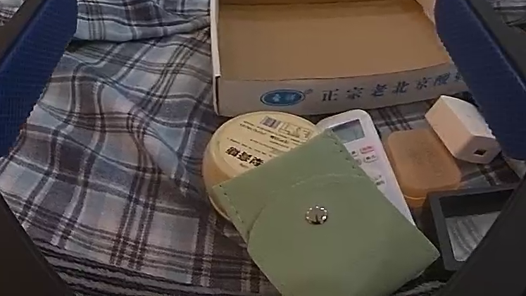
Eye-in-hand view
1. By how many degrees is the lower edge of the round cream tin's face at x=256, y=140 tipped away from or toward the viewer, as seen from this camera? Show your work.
Normal (right, down, forward): [0.05, -0.71, -0.70]
Result: 46 deg toward.
